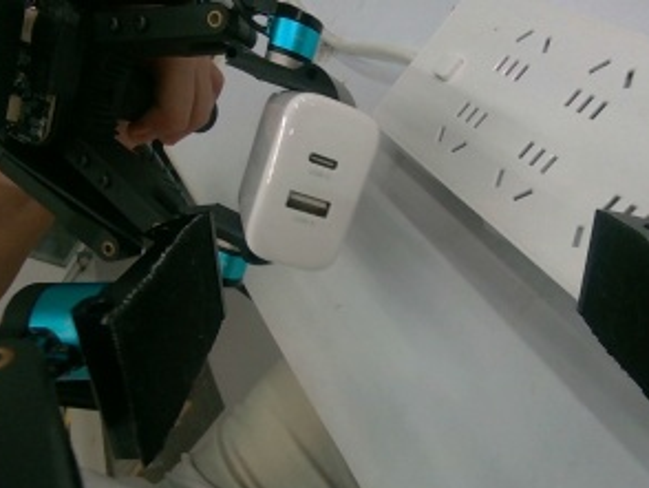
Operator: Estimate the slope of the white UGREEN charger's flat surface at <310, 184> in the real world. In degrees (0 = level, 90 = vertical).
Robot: 65°.
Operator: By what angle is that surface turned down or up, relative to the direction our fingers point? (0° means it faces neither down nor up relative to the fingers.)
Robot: Down by 4°.
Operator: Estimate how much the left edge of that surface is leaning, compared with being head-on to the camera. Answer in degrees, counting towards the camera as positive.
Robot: 3
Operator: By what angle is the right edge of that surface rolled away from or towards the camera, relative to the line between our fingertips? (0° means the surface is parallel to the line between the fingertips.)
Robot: Away by 8°.
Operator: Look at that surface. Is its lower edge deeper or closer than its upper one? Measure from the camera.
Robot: Deeper.
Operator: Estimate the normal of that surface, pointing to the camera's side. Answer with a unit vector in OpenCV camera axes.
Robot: x=0.07, y=0.34, z=-0.94
